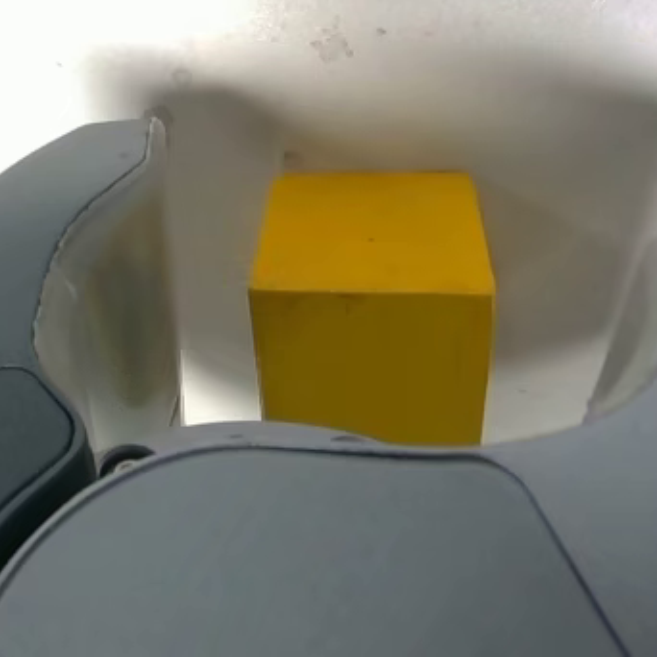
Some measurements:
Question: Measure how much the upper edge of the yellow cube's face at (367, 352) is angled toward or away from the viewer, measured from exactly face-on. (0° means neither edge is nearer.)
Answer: toward by 40°

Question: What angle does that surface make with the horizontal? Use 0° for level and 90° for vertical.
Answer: 3°

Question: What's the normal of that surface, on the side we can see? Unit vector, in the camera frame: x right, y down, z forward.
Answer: (-0.03, 0.62, -0.79)

